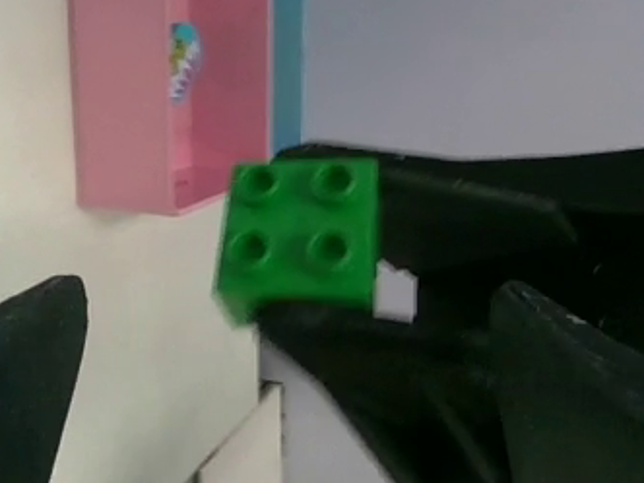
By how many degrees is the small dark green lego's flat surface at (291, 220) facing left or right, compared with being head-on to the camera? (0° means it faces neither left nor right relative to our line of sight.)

8° left

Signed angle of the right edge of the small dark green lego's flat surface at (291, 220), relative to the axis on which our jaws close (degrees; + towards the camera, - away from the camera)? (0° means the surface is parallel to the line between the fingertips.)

6

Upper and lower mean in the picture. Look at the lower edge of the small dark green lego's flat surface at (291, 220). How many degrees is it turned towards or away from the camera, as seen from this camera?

22° towards the camera

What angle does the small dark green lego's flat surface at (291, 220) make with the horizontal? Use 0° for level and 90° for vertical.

79°

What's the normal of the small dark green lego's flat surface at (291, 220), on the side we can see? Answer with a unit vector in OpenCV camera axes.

(-0.09, -0.34, -0.94)

